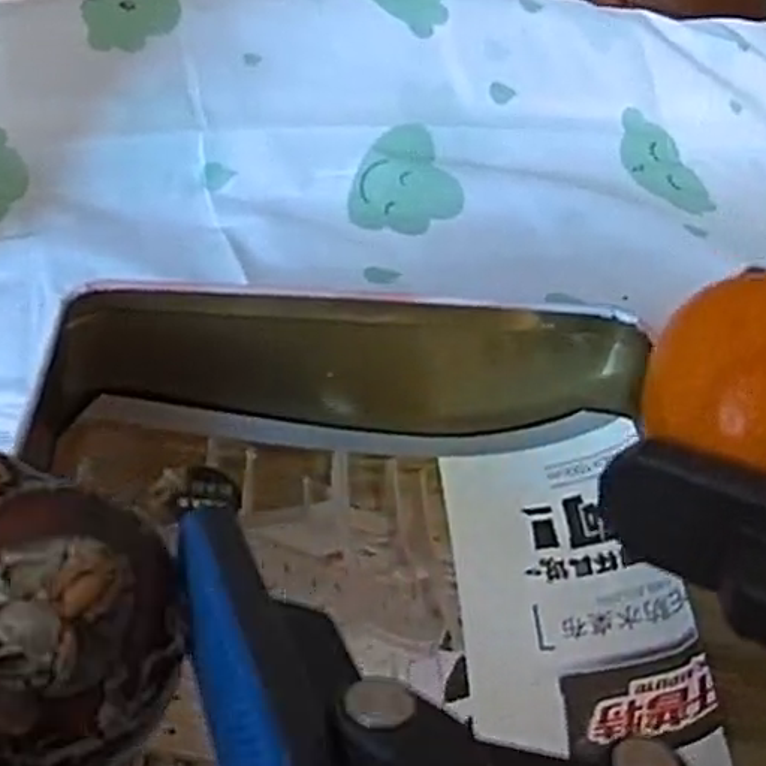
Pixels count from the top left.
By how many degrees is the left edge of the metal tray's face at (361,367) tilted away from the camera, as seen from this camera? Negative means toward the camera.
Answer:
-2
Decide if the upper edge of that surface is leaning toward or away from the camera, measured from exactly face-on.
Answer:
toward the camera
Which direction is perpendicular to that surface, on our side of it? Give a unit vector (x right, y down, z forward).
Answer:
[0.04, 0.67, -0.74]
